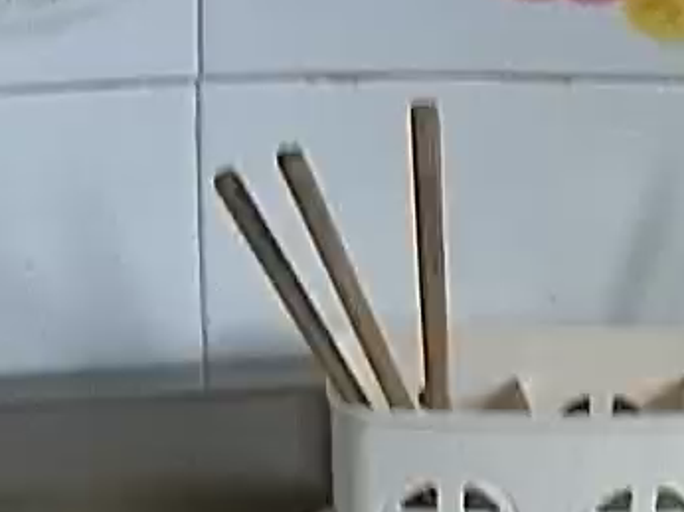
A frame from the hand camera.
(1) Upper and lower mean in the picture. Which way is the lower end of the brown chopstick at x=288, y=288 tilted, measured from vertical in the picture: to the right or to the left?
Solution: right
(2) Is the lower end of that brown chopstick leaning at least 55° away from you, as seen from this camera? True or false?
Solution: false
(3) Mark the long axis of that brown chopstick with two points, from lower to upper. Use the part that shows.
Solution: x=358, y=407 and x=220, y=169
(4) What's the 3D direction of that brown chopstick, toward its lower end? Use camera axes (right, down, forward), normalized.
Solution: (0.37, 0.71, 0.60)
